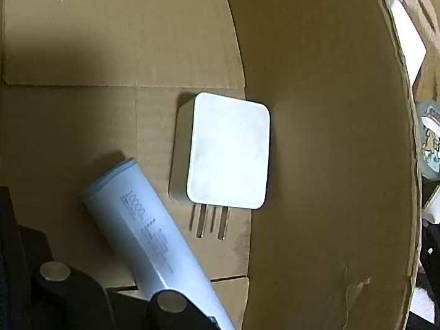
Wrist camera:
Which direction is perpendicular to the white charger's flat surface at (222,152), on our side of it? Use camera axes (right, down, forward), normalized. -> (0.46, -0.07, -0.89)
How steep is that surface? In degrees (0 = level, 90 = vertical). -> 5 deg
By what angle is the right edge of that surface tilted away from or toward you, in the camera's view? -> 28 deg away from me
